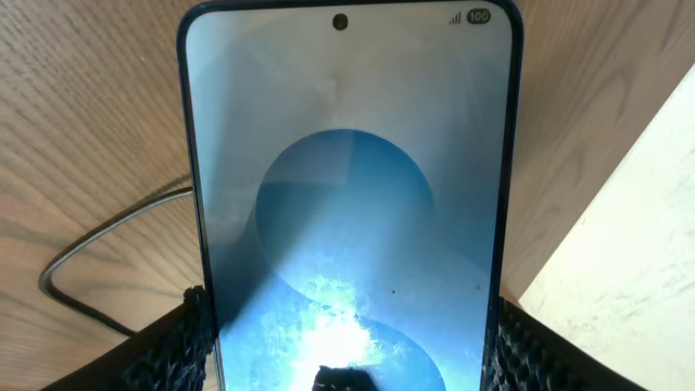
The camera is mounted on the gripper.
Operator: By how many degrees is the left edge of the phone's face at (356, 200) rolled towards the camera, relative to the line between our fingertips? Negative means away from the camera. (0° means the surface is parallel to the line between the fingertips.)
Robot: -3
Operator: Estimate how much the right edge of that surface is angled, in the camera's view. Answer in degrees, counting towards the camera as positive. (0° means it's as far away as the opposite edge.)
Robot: 2
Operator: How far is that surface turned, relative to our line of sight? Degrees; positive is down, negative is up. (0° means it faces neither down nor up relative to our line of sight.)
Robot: 19
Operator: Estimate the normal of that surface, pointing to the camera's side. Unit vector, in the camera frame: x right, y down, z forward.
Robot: (-0.06, 0.31, -0.95)
